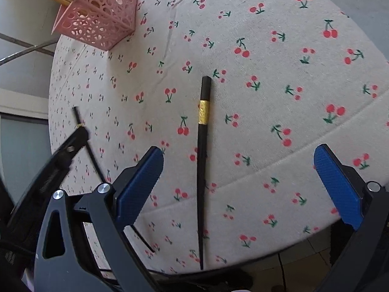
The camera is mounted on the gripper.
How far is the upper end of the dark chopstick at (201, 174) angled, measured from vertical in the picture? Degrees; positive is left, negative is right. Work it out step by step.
Ends: upper (207, 76); lower (202, 270)
Result: -1
